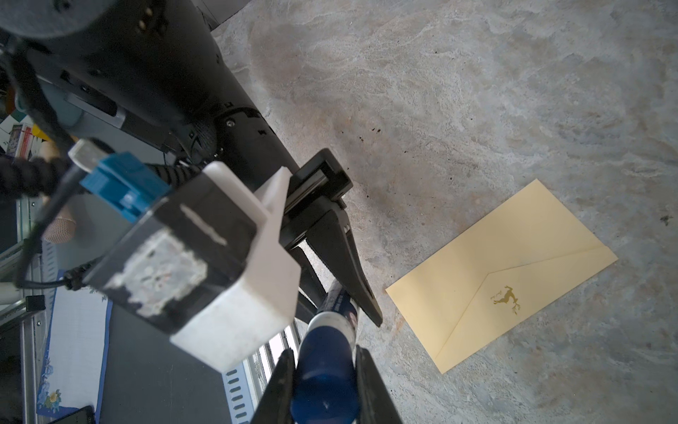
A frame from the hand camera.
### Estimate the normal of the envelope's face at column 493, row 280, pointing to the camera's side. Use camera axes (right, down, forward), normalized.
(-0.24, -0.22, -0.95)

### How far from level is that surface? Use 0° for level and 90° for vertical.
1°

